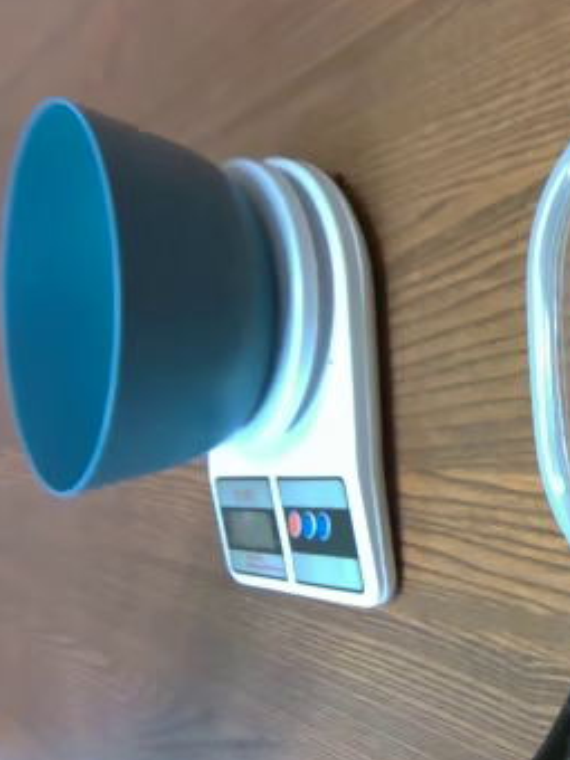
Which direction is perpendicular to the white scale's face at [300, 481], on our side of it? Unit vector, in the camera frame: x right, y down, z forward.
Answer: (-0.90, 0.10, -0.43)
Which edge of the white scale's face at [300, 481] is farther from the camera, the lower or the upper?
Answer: lower
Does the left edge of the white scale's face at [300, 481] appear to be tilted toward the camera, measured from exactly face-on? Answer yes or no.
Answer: no
